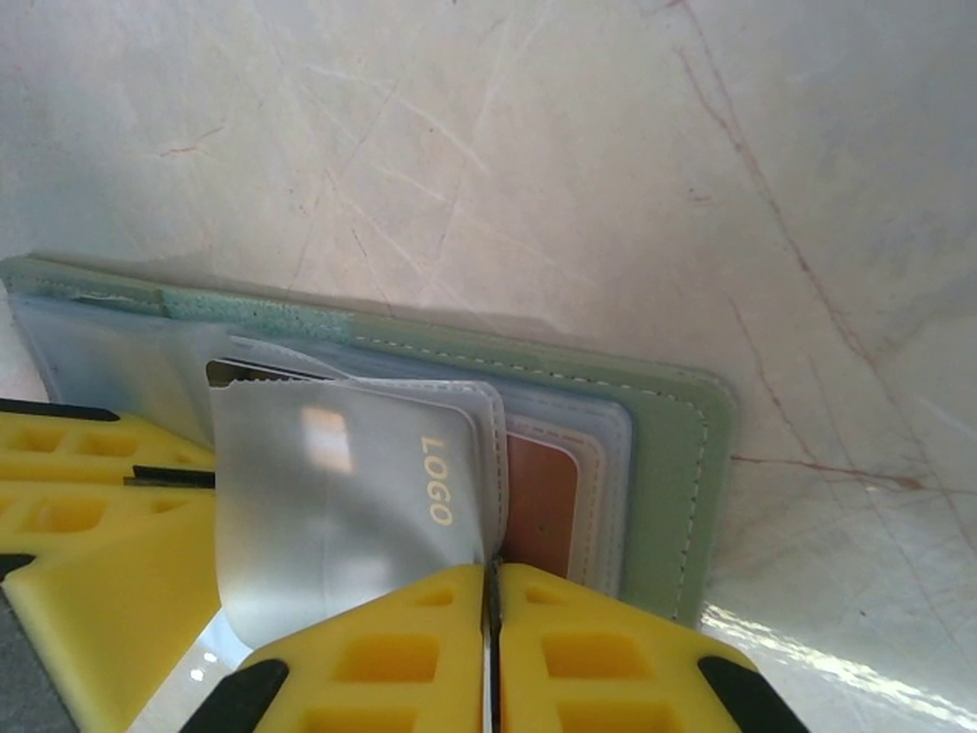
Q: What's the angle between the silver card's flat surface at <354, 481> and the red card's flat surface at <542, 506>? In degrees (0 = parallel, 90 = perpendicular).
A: 5 degrees
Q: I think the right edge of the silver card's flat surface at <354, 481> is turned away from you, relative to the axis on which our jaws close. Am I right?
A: No
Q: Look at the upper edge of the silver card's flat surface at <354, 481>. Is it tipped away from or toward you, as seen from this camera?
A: Toward
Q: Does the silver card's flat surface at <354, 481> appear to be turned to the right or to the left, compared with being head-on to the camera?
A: Left
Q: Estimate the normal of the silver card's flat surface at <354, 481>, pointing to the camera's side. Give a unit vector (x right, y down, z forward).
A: [-0.37, 0.28, -0.89]
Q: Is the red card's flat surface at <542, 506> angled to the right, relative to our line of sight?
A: No
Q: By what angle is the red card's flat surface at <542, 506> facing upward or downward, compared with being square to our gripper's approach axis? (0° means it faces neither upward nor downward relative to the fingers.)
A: 3 degrees up
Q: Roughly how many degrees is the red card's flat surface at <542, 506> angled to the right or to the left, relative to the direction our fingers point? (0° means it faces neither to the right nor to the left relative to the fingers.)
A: 22 degrees left
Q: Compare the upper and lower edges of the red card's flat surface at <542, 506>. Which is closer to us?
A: Upper
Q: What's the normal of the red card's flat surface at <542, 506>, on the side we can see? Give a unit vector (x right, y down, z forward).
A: [-0.37, 0.36, -0.86]
